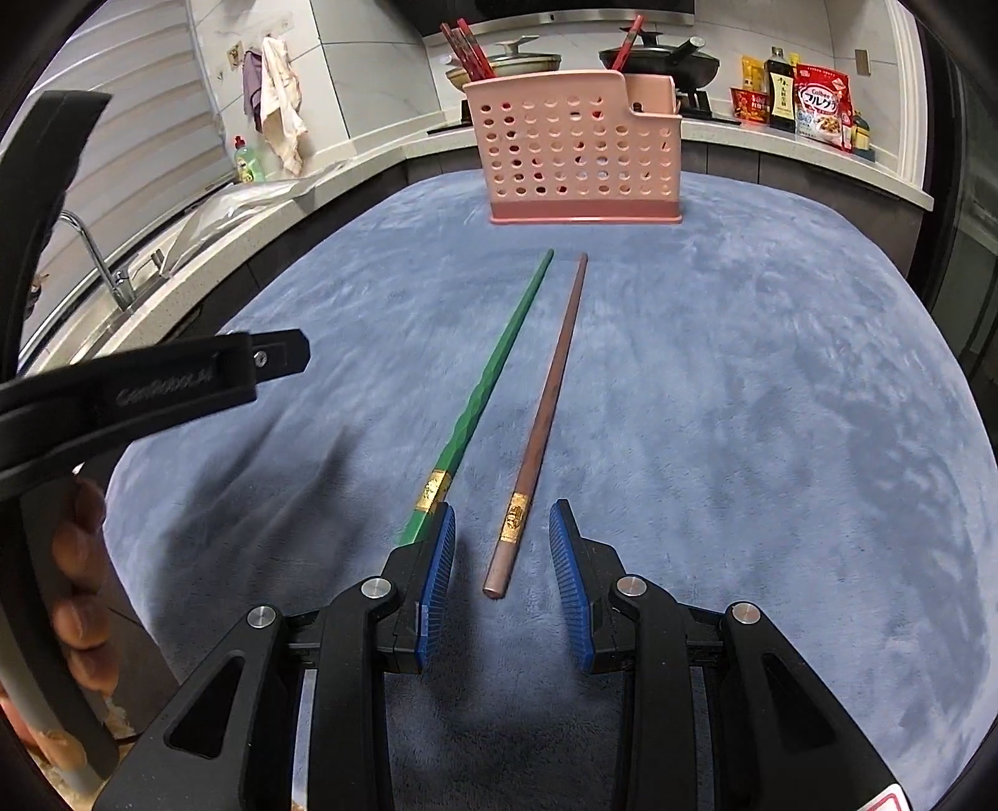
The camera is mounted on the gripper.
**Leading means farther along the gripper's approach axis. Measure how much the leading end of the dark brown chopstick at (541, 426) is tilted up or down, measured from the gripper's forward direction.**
36 degrees up

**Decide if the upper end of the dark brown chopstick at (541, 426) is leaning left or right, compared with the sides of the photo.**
Right

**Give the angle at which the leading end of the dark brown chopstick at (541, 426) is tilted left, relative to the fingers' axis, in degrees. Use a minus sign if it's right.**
-19

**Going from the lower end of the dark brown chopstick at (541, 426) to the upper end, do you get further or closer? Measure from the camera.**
Further

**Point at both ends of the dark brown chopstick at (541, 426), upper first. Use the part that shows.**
(585, 254) and (491, 598)

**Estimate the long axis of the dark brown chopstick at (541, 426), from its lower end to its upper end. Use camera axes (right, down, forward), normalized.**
[0.27, -0.72, 0.63]

